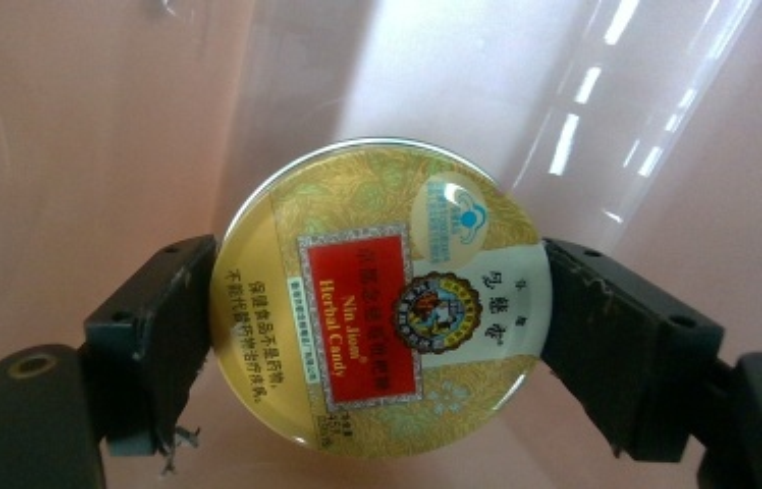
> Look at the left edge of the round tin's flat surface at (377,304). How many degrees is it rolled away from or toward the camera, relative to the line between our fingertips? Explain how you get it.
Normal (right, down, forward): [0.12, 0.24, -0.96]
Line between the fingertips: [0.99, 0.01, 0.12]
Result: 0 deg
